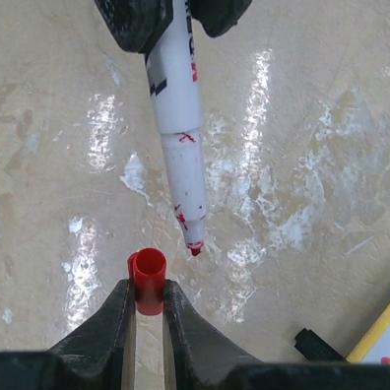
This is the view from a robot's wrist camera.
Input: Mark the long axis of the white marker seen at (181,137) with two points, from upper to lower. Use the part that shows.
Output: (165,1) and (194,254)
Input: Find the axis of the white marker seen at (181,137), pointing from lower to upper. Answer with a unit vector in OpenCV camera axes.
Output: (-0.10, -0.89, -0.44)
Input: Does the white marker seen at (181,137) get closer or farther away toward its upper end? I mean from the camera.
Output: Closer.
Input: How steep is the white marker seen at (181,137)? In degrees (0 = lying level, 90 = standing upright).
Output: 36 degrees.
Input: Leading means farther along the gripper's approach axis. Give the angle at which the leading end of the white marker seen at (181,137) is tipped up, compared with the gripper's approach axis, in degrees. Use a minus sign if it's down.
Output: 72
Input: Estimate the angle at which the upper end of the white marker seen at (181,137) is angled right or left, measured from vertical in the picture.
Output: Left by 7 degrees.
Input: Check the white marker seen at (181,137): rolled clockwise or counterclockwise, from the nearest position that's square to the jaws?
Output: Counterclockwise.
